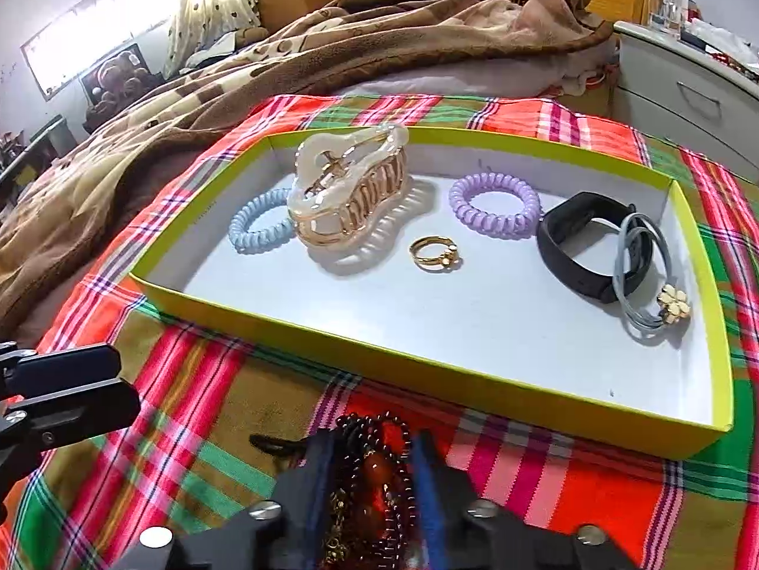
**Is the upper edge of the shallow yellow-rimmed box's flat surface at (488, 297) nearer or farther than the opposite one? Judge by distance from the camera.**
Farther

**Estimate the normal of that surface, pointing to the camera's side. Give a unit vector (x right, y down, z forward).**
(-0.18, -0.65, -0.74)

